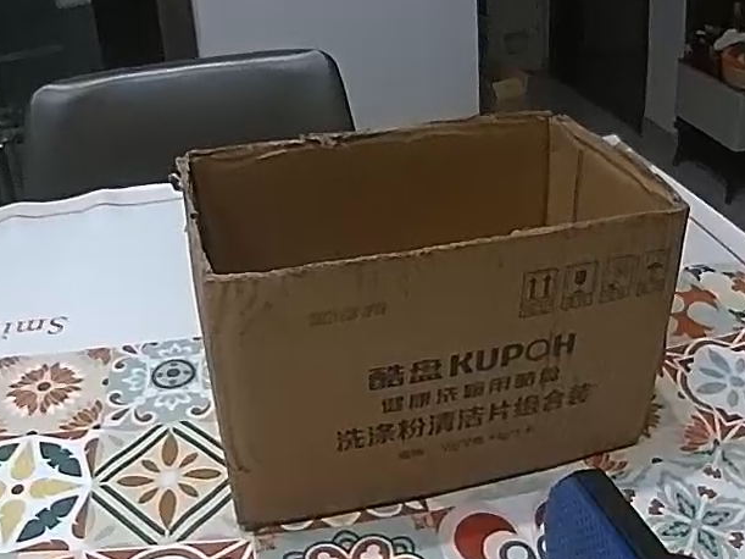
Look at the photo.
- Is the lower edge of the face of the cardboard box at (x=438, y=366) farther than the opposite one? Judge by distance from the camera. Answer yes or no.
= yes
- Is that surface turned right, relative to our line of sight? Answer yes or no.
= yes
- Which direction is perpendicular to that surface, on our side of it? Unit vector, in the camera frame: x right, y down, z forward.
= [0.25, 0.50, -0.83]
